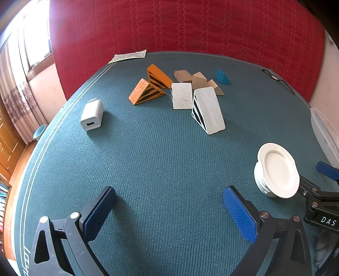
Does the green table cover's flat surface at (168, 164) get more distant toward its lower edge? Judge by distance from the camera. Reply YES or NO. NO
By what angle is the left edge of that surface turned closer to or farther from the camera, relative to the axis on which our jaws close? 2° farther from the camera.
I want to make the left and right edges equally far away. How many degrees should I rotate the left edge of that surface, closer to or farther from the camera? Turn it 1° closer to the camera.
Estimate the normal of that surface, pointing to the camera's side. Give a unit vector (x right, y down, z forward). (-0.02, -0.66, -0.75)
